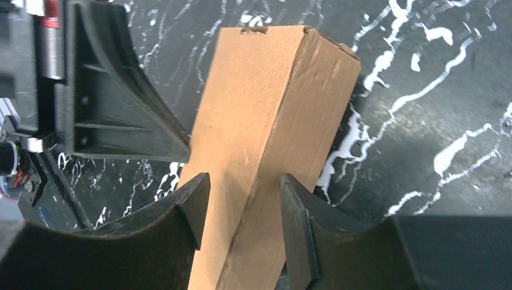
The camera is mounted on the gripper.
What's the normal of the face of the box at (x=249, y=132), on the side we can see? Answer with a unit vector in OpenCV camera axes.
x=-0.75, y=-0.16, z=-0.64
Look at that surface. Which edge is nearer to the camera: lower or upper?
The lower edge
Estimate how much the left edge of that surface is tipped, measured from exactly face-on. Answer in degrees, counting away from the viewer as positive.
52
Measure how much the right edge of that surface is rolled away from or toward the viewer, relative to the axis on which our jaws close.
50° toward the viewer
